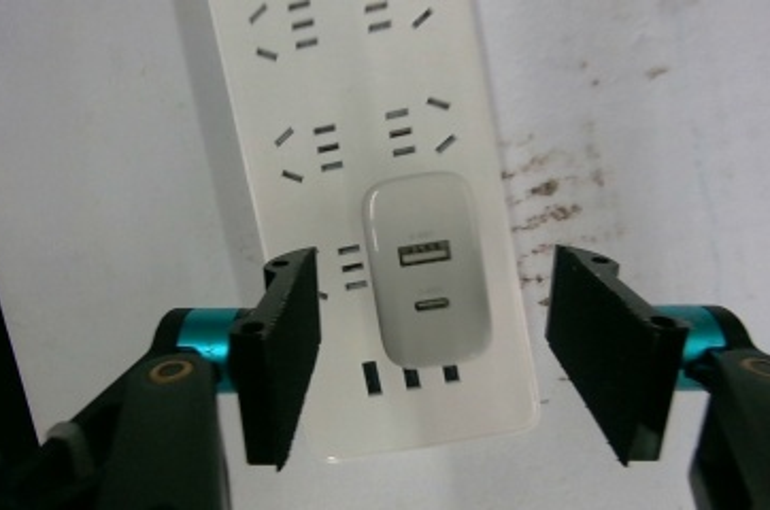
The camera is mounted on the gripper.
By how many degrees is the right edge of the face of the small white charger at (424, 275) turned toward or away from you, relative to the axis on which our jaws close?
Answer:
Toward me by 4 deg
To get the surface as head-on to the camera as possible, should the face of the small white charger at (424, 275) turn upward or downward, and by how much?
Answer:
Turn it upward by 7 deg
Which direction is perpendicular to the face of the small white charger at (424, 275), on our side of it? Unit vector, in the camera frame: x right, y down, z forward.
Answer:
[-0.06, 0.08, -0.99]
